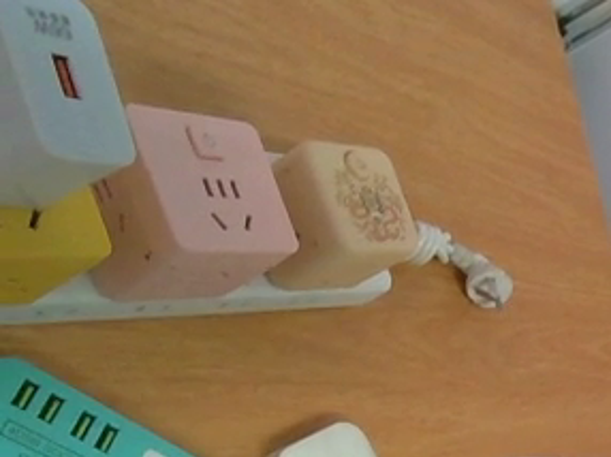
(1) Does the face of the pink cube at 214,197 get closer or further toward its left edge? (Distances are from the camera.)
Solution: closer
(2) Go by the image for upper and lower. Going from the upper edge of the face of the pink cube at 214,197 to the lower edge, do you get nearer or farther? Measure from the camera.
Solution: nearer
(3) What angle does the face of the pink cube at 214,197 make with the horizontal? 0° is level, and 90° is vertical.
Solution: 0°
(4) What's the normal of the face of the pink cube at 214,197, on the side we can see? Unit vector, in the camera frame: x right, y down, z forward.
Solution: (0.61, -0.39, -0.69)
